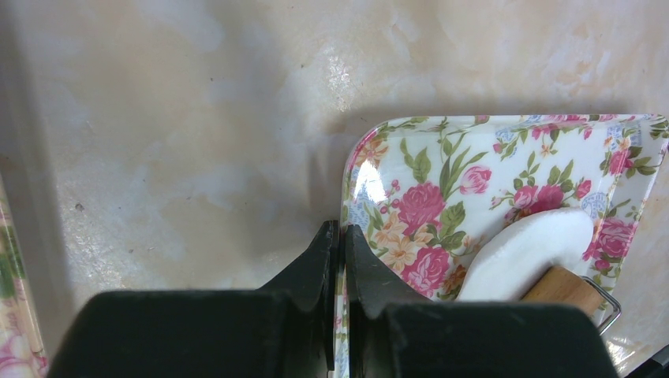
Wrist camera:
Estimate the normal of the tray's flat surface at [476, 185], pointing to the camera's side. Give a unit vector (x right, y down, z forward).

x=0.35, y=0.32, z=-0.88

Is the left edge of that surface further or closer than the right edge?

Closer.

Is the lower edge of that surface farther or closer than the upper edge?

Farther.

